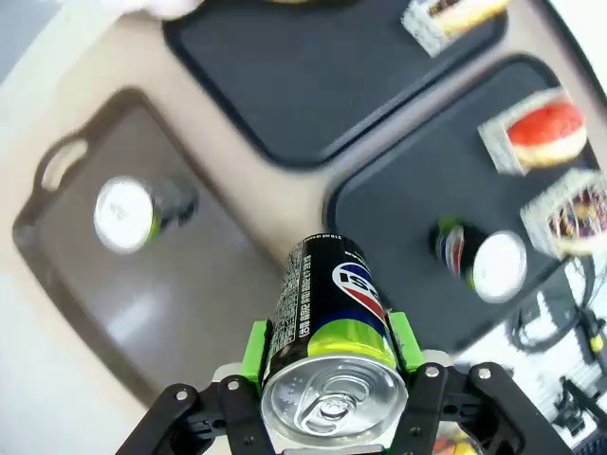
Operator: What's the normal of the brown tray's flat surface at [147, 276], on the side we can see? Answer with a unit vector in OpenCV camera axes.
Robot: [-0.02, 0.21, -0.98]
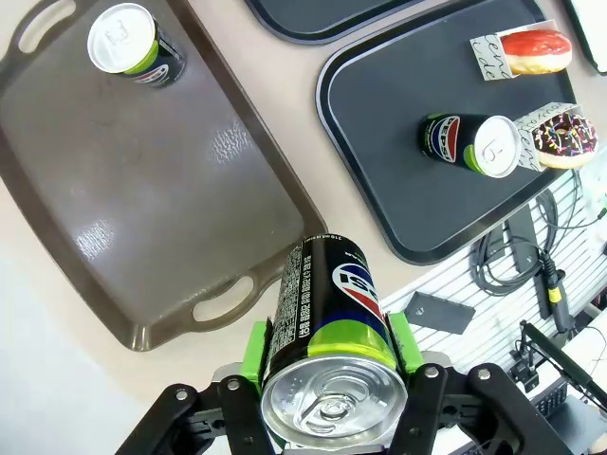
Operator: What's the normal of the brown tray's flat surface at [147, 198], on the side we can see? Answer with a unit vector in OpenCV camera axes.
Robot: [0.11, 0.32, -0.94]
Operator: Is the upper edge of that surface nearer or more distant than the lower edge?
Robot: nearer
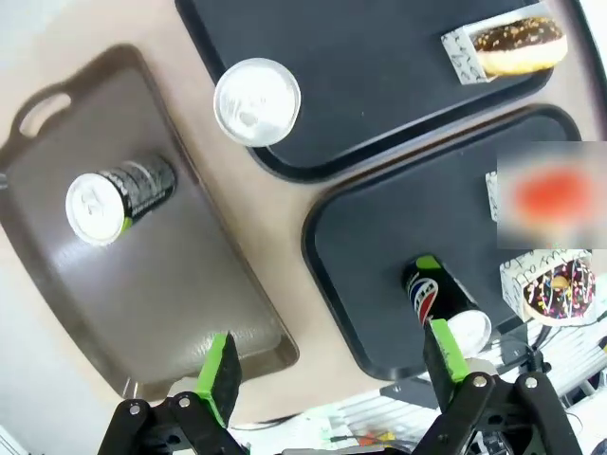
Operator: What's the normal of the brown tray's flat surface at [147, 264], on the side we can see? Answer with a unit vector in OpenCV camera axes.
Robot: [-0.01, 0.35, -0.94]
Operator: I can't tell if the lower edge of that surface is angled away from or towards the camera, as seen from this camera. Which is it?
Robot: away
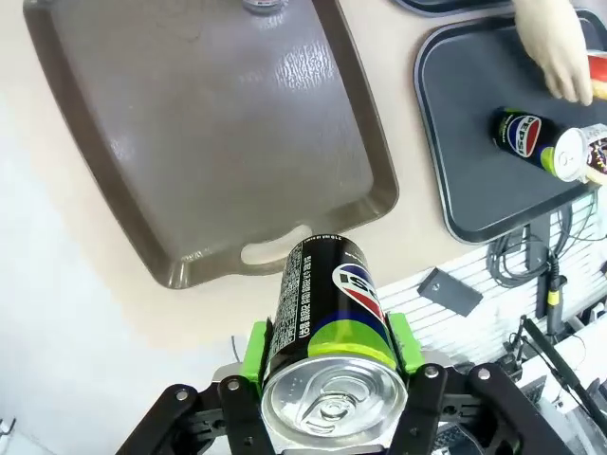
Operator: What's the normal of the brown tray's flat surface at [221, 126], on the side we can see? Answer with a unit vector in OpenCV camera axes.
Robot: [0.08, 0.45, -0.89]
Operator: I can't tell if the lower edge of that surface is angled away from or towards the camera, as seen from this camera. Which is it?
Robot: away
